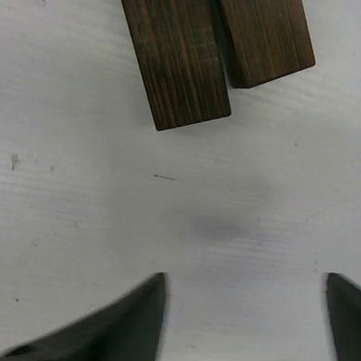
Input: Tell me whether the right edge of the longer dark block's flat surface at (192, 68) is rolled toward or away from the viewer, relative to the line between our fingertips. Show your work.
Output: Normal (right, down, forward): x=0.05, y=0.26, z=-0.96
Line between the fingertips: x=0.98, y=-0.01, z=-0.19
Result: Away.
